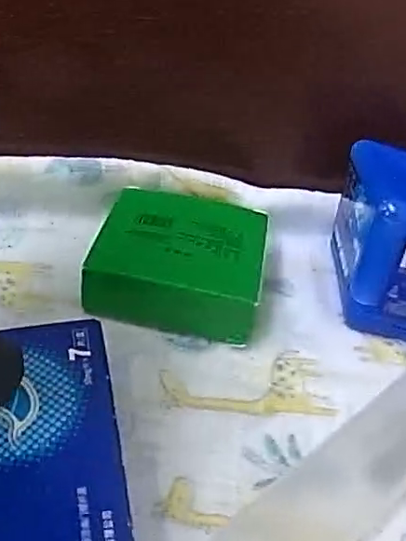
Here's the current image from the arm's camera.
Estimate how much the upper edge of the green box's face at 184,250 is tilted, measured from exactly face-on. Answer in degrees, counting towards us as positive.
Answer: -52
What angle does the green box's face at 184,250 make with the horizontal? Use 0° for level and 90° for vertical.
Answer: 3 degrees
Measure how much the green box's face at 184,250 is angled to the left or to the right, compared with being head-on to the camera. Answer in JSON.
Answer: {"direction": "right", "degrees": 7}
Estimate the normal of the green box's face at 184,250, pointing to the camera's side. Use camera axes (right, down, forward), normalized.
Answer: [0.11, -0.76, -0.64]
